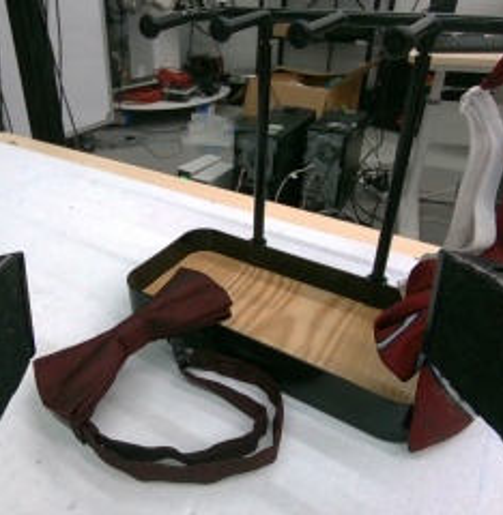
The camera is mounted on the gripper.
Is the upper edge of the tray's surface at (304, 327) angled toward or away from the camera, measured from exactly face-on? away
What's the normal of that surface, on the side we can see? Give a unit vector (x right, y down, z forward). [0.05, -0.84, -0.55]
